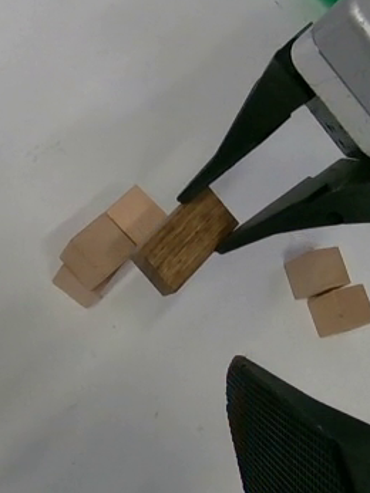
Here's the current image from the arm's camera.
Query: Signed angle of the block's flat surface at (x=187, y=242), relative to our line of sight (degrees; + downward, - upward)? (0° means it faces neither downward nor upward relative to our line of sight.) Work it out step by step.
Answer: Normal (right, down, forward): (0.48, -0.22, -0.85)
Result: -15
